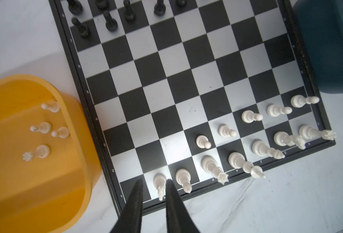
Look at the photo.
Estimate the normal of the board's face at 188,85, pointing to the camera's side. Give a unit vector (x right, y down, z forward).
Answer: [0.12, 0.02, -0.99]
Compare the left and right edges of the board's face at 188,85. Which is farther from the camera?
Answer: right
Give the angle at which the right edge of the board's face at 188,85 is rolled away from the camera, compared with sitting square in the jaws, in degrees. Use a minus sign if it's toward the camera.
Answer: -1
